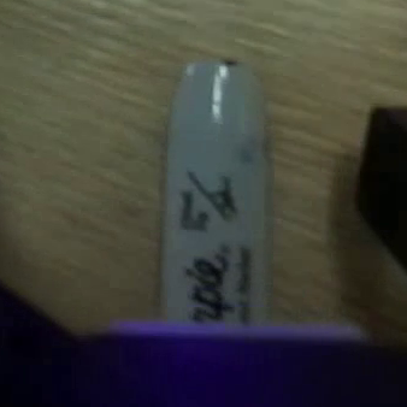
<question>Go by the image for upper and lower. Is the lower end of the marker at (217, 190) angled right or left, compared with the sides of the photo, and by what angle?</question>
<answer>Left by 2°</answer>
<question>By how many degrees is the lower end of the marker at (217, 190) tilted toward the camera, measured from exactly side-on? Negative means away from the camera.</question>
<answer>1</answer>
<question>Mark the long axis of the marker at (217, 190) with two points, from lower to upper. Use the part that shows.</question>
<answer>(211, 325) and (222, 60)</answer>
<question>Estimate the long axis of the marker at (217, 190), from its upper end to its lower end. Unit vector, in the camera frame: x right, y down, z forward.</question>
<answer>x=-0.07, y=1.00, z=-0.01</answer>
